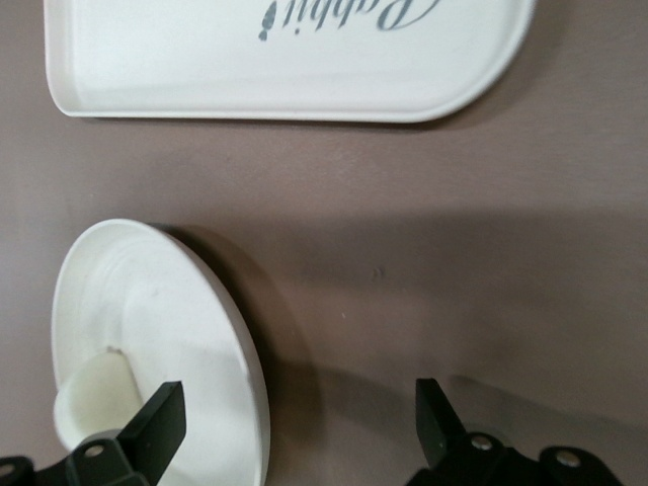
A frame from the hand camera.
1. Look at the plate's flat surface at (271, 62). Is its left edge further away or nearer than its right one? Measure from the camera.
Further away.
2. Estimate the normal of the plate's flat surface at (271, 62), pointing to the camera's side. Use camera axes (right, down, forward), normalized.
(-0.55, 0.10, -0.83)
